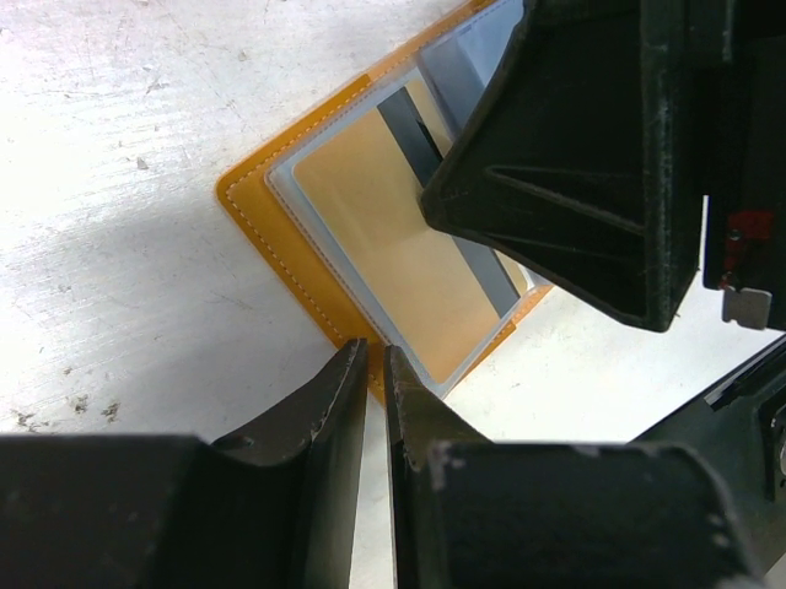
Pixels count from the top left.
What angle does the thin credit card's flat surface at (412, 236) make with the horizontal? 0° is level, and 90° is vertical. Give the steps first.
Normal (right, down, forward): [0.48, 0.12, -0.87]
Up: [0.46, 0.14, -0.88]
Result: 1°
